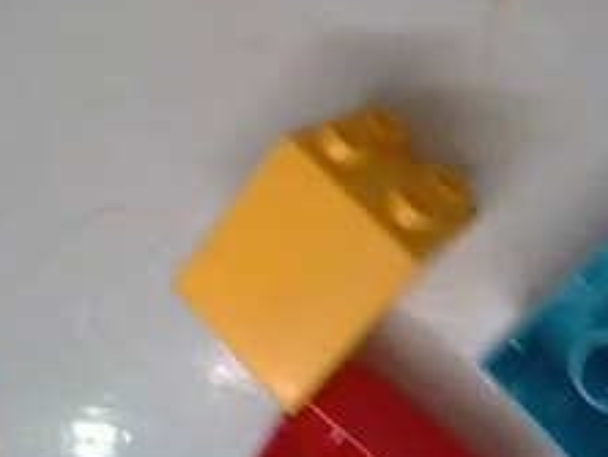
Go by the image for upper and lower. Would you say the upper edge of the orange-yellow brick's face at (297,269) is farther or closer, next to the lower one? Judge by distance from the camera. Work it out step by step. Normal (right, down, forward): [-0.45, 0.24, -0.86]
Result: Closer.
